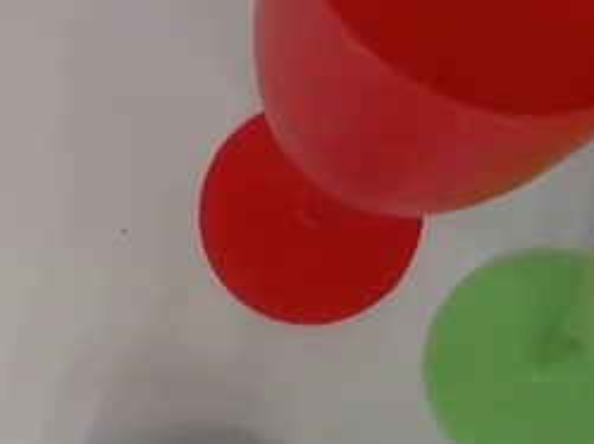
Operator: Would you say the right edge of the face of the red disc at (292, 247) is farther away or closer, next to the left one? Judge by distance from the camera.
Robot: farther away
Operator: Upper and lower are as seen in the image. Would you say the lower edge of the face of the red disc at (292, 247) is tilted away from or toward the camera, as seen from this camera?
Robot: toward
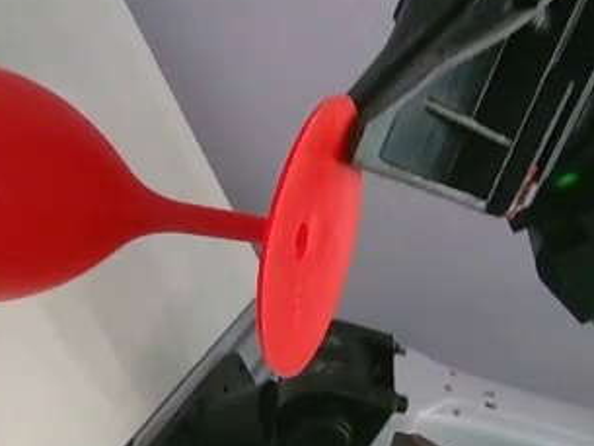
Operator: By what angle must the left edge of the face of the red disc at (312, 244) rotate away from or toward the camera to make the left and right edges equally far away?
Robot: turn it 70° away from the camera
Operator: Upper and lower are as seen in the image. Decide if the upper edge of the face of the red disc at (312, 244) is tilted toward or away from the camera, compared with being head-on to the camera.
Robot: toward
